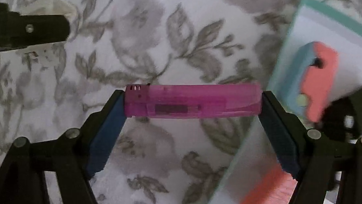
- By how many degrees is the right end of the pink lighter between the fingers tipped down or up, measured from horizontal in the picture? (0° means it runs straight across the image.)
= Up by 1°.
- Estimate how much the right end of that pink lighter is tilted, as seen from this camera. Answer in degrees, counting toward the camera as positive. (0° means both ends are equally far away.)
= 0
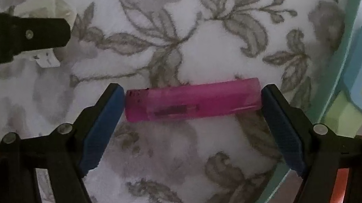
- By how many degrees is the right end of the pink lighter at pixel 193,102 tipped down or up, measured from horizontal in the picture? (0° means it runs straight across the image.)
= Up by 6°.
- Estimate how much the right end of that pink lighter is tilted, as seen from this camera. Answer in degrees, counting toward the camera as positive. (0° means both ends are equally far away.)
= 3
